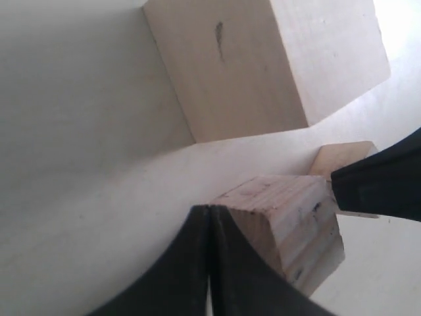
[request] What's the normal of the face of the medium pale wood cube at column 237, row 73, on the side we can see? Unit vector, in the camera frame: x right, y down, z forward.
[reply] [-0.72, 0.39, -0.57]
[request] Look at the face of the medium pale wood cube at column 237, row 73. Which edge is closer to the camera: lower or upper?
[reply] Upper.
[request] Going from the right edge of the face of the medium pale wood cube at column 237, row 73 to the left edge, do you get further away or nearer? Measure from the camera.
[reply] Further away.
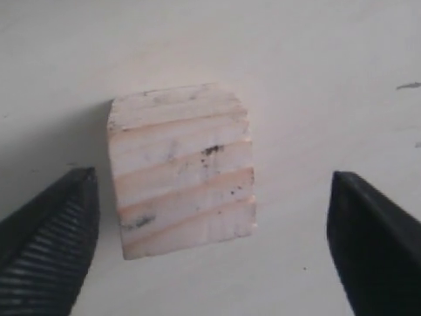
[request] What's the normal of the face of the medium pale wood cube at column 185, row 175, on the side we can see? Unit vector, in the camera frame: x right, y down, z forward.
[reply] [0.16, 0.37, -0.92]
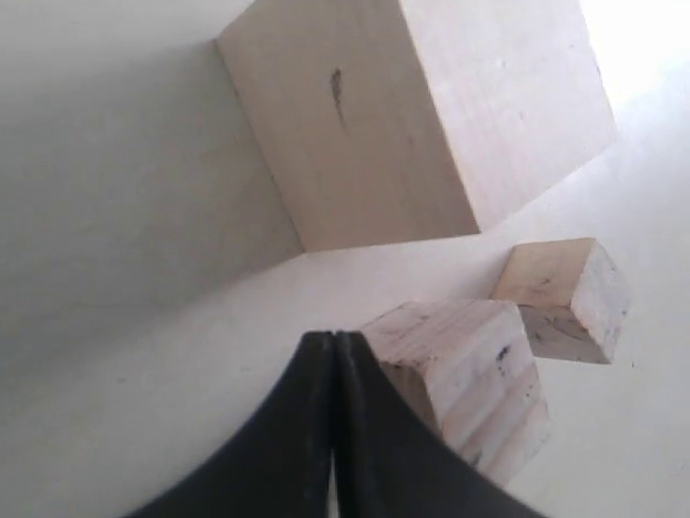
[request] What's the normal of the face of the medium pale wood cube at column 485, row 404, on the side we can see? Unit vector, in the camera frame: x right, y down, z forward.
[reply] [0.61, -0.08, -0.79]
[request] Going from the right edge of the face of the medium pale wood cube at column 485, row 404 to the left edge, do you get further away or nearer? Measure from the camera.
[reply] Nearer.
